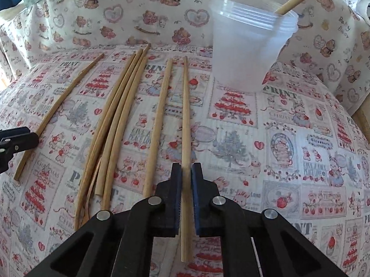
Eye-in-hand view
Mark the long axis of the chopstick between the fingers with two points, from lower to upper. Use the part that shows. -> (186, 261) and (186, 56)
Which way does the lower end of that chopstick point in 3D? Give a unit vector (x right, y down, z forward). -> [0.00, 0.86, -0.50]
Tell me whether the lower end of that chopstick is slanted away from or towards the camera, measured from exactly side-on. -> towards
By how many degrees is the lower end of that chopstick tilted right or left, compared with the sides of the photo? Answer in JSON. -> {"direction": "none", "degrees": 0}
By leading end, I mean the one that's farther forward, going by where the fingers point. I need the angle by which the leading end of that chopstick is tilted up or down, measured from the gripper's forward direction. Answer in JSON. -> {"direction": "up", "degrees": 40}
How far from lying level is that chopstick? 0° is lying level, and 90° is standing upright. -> 0°
